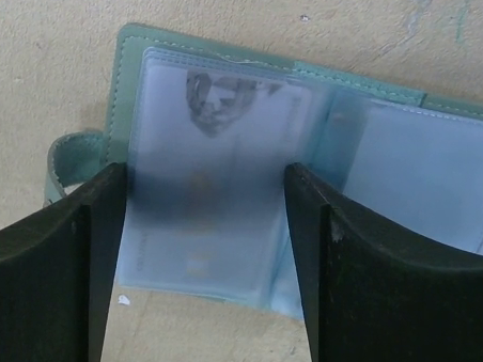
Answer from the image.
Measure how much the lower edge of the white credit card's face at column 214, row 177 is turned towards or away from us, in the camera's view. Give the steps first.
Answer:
Normal (right, down, forward): [-0.01, 0.50, -0.86]
Result: 30 deg away from us.
